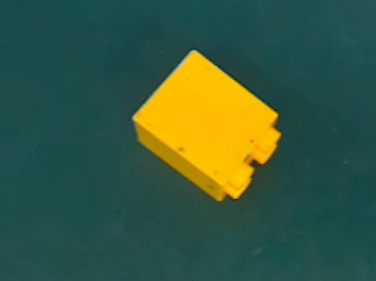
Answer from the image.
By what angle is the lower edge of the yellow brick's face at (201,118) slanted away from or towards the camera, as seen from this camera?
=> towards by 11 degrees
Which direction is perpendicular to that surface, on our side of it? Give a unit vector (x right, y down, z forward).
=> x=-0.02, y=-0.17, z=-0.99
